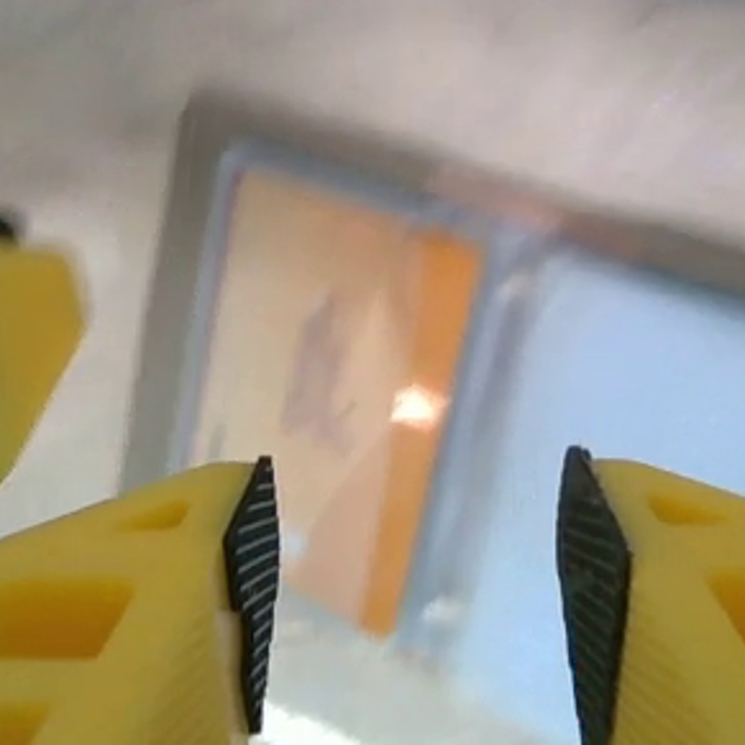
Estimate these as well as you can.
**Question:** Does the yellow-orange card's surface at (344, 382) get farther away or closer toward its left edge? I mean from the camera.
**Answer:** Farther away

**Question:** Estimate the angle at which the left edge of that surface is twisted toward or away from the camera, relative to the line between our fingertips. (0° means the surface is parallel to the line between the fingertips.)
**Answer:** 27 deg away

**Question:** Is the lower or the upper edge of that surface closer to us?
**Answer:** Upper

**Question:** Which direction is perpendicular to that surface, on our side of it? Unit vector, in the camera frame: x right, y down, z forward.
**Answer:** x=-0.49, y=0.30, z=-0.82

